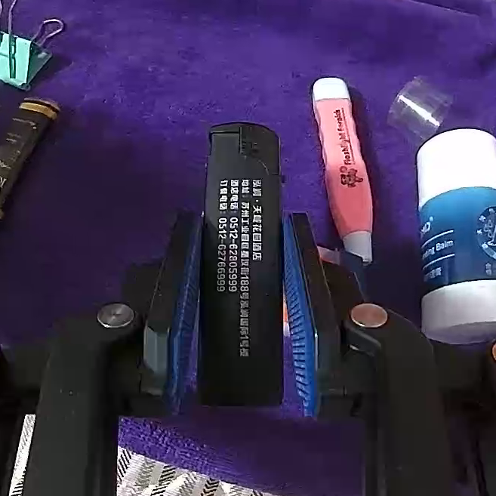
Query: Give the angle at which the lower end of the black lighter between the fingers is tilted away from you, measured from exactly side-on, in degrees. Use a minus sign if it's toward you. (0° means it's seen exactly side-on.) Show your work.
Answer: Ends: lower (238, 406); upper (244, 123)
Axis, upper to lower (right, down, forward): (-0.02, 0.97, -0.25)
Result: -13
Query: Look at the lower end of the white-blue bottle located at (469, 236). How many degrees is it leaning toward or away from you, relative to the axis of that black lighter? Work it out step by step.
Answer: Ends: lower (471, 342); upper (459, 129)
Axis, upper to lower (right, down, forward): (-0.16, 0.92, -0.35)
Other ends: lower (238, 406); upper (244, 123)
Other axis, upper to lower: (-0.02, 0.97, -0.25)
Result: 9 degrees toward me
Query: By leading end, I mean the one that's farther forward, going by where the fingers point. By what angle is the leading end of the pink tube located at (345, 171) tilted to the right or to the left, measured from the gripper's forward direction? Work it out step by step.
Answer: Ends: upper (326, 77); lower (362, 264)
Axis, lower to upper (right, down, forward): (-0.05, -0.93, 0.37)
Fingers: (-0.01, -0.53, 0.85)
Result: 3 degrees to the left
